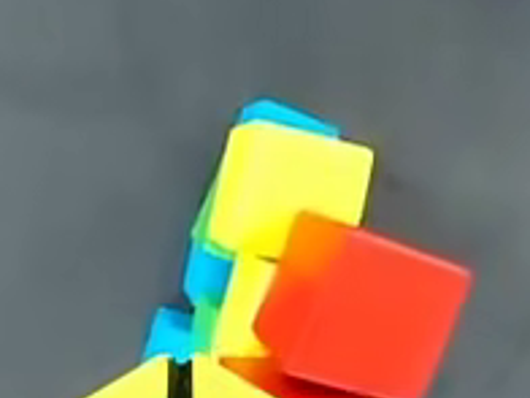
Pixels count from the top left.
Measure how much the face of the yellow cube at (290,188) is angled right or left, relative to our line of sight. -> 17° right
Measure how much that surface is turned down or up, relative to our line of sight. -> 3° down
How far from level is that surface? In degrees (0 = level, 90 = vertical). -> 2°
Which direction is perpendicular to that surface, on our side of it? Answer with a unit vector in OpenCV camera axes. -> [0.25, 0.07, -0.97]
